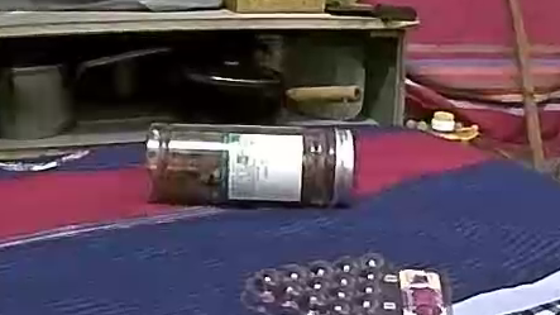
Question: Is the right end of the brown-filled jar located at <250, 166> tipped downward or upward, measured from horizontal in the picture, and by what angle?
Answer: 2° down

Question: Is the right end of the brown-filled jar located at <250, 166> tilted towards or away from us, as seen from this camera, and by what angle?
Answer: 4° towards

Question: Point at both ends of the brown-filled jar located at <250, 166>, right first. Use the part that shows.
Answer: <354, 170> and <145, 164>

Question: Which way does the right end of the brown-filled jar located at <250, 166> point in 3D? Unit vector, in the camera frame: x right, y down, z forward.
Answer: x=1.00, y=0.03, z=-0.04

